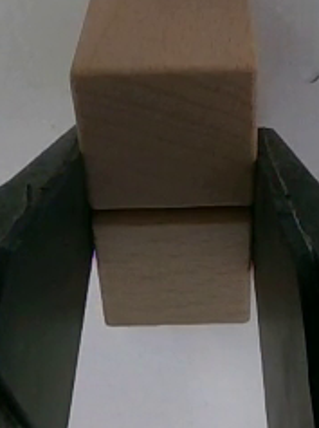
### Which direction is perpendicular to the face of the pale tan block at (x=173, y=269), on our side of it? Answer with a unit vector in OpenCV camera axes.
[-0.05, 0.73, -0.69]

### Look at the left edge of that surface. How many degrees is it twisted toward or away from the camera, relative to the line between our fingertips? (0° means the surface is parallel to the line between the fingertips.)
0 degrees

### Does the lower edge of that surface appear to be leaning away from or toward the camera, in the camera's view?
away

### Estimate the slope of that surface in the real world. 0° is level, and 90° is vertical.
3 degrees

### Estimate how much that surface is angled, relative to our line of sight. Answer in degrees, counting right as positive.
-3

